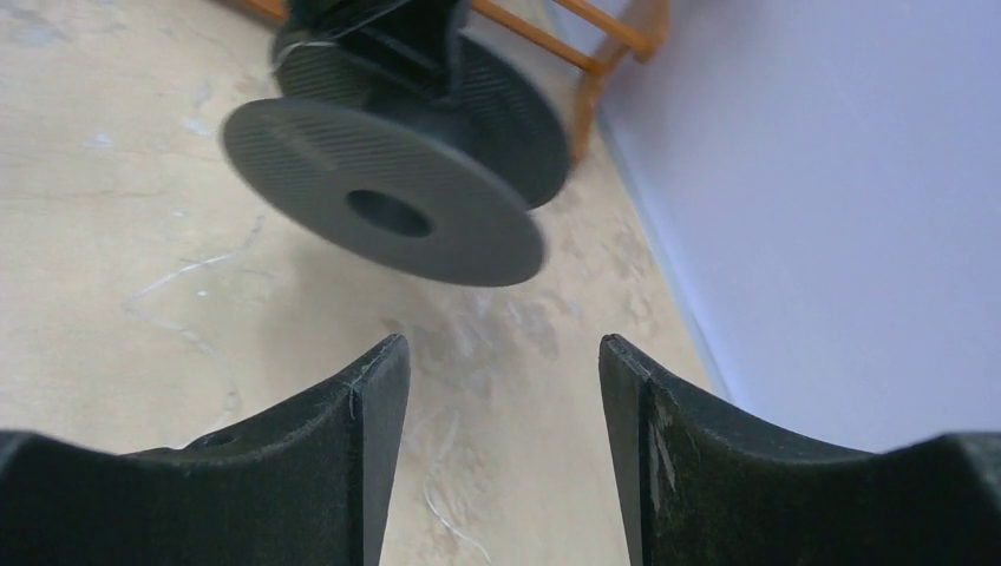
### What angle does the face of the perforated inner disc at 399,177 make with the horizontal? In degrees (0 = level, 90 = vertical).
82 deg

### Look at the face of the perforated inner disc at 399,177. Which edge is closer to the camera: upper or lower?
Upper

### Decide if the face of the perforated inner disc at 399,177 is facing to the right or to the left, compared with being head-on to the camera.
Left

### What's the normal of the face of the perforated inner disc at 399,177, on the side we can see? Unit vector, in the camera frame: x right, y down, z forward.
[-0.27, 0.89, -0.38]

